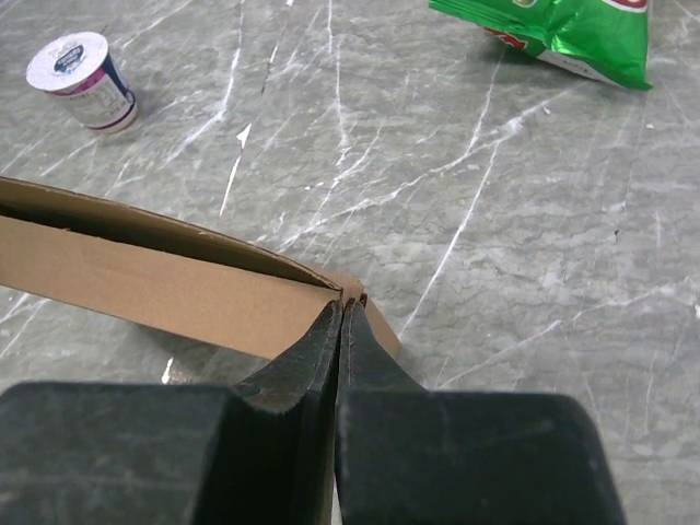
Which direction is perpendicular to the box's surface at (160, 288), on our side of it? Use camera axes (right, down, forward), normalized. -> x=-0.16, y=-0.32, z=-0.93
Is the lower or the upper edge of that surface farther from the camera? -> upper
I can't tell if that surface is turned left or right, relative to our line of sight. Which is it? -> left
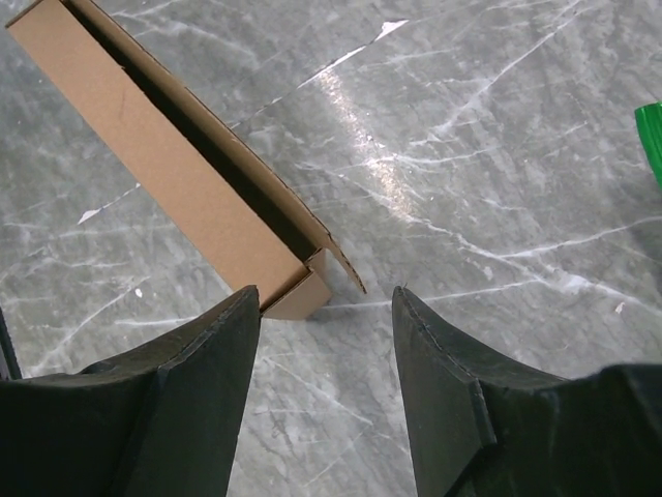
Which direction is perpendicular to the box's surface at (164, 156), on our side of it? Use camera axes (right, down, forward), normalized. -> x=-0.08, y=-0.17, z=-0.98
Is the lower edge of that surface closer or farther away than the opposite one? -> closer
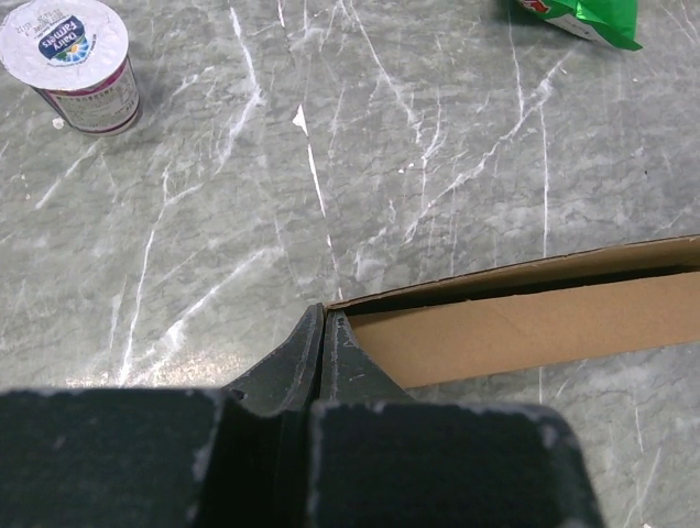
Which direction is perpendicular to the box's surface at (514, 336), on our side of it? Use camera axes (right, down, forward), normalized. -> x=0.16, y=-0.25, z=-0.96
